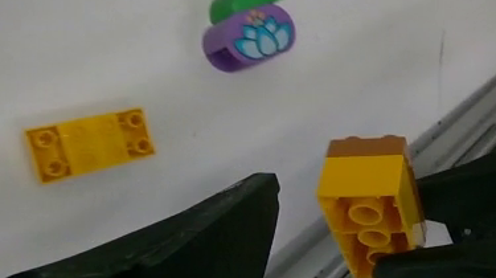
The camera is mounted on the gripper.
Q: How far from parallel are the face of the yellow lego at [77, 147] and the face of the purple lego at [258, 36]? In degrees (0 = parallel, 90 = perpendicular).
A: 4°
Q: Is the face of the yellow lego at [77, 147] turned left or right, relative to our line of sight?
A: right
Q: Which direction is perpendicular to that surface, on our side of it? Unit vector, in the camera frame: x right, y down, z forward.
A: (0.48, -0.15, -0.86)
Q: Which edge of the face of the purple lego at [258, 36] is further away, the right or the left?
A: right
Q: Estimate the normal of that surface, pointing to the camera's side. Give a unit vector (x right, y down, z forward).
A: (0.53, -0.10, -0.84)
